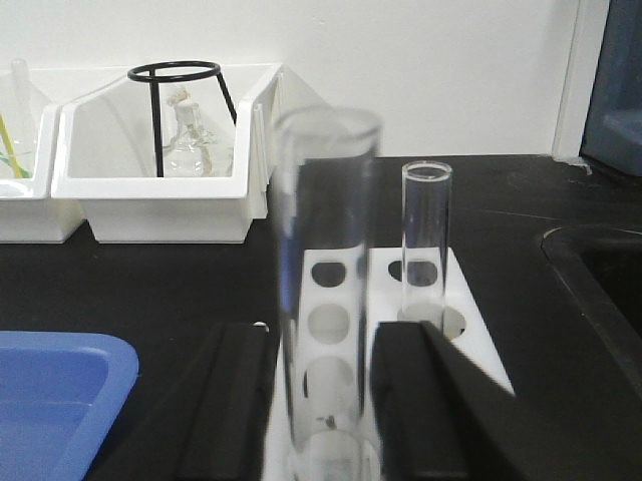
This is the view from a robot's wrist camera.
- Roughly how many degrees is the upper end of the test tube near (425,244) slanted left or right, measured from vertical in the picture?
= 2 deg right.
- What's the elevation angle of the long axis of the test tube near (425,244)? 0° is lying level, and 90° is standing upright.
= 88 deg.
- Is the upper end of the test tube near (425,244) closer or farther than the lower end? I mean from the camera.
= Closer.
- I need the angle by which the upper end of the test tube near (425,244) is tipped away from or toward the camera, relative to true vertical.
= 1 deg toward the camera.
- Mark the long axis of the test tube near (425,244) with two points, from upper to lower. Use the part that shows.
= (428,160) and (423,328)
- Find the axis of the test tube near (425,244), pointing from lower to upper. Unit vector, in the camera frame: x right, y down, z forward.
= [-0.07, -0.86, -0.50]
